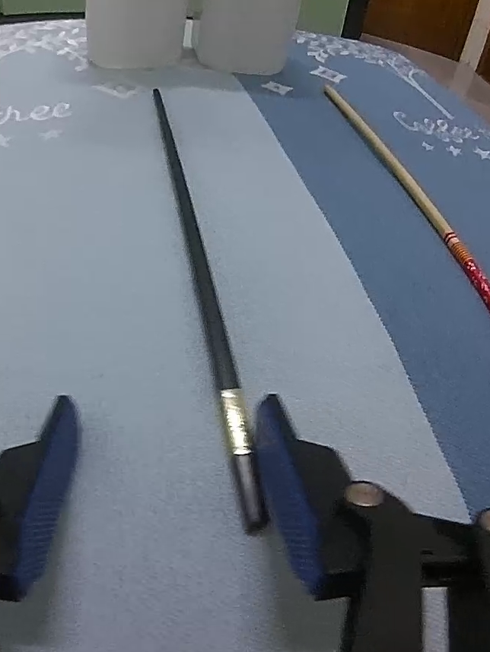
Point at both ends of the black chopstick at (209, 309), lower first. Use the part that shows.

(258, 531) and (154, 88)

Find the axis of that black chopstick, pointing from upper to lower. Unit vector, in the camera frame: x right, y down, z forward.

[0.23, 0.81, -0.54]

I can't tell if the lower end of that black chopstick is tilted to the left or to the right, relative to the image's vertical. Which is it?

to the right

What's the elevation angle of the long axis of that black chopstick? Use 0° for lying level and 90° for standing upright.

1°

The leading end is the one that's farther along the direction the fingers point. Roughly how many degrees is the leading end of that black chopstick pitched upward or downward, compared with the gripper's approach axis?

upward by 34°

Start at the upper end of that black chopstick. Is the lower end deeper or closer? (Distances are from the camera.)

closer

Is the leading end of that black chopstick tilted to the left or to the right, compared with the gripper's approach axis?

to the left

